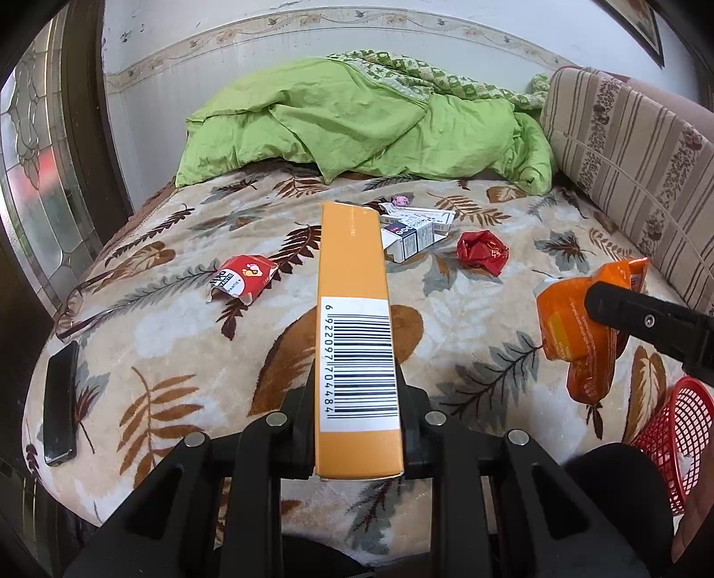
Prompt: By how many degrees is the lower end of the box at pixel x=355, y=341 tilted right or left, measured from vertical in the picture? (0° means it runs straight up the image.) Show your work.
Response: Ends: lower x=360, y=479; upper x=350, y=201
Result: 2 degrees right

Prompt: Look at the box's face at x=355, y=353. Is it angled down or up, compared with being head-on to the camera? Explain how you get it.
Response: Normal (right, down, forward): [0.16, -0.51, -0.84]
Result: up

